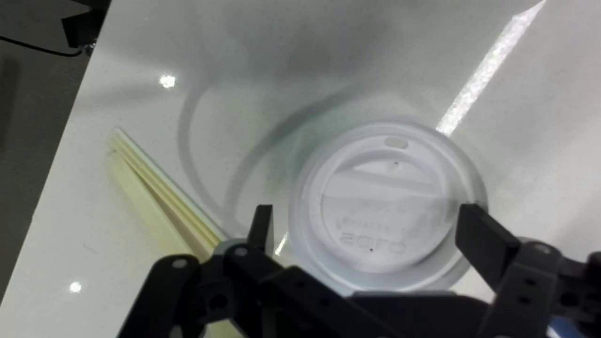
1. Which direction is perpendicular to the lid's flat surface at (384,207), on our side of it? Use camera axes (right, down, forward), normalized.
[-0.10, 0.21, -0.97]
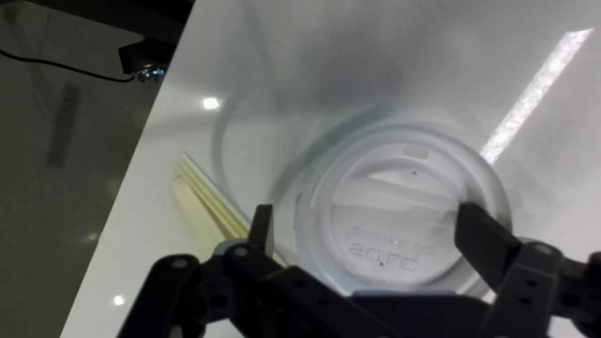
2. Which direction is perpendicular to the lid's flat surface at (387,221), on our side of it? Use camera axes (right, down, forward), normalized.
[-0.21, 0.21, -0.95]
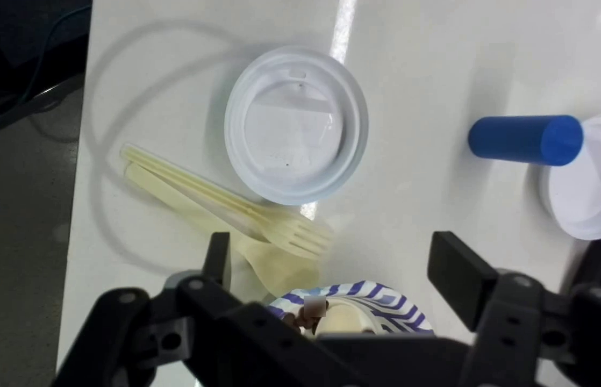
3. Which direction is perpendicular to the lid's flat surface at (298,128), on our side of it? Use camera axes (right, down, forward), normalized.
[0.26, 0.17, -0.95]
